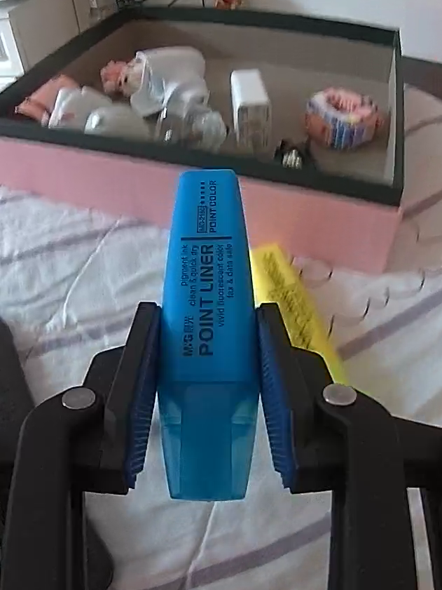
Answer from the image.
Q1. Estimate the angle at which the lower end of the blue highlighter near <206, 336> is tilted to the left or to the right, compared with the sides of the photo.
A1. Left by 1°

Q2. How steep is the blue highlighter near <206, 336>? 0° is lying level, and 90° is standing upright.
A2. 6°

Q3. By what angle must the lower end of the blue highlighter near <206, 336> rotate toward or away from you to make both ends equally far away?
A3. Turn it away from me by 29°

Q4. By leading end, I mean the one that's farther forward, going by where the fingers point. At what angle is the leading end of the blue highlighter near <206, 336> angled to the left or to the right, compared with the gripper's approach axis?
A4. Right by 2°

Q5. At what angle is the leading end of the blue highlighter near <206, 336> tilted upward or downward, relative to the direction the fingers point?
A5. Up by 34°

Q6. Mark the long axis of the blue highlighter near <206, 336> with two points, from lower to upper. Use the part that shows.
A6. <202, 500> and <210, 169>

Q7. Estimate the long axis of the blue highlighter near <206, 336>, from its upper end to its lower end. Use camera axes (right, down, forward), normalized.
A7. x=0.00, y=0.87, z=-0.50

